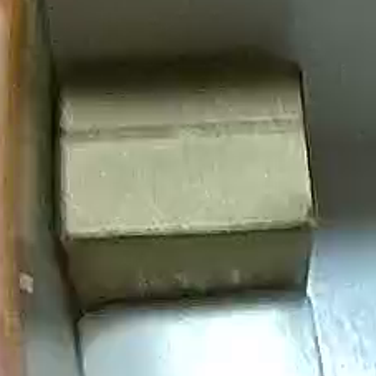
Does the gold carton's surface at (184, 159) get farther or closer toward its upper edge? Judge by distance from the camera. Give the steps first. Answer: Normal (right, down, forward): x=0.00, y=-0.44, z=-0.90
Result: Farther
